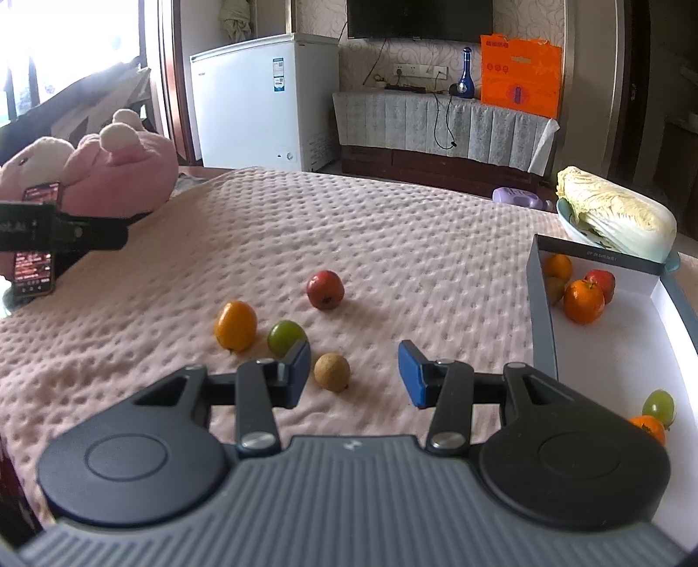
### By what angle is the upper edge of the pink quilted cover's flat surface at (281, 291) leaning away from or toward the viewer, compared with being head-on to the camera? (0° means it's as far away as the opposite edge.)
51° away.

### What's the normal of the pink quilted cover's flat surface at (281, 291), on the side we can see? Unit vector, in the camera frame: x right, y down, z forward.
[-0.02, -0.79, -0.62]

